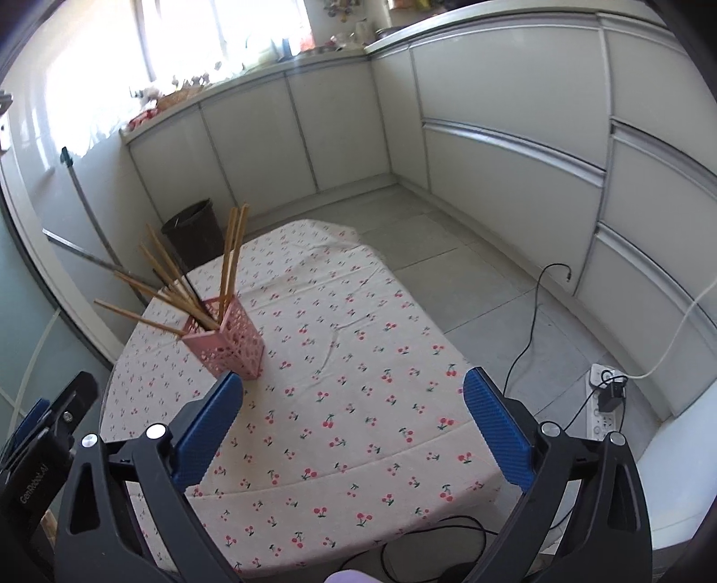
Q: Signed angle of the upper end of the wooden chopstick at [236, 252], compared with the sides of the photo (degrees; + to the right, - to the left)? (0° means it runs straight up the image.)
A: 10
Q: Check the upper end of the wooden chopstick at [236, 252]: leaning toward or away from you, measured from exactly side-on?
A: Toward
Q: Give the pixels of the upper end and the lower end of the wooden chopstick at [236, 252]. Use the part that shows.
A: [246, 203] and [229, 302]
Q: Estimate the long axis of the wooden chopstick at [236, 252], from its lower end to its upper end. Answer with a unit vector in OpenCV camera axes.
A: (0.29, -0.91, -0.29)
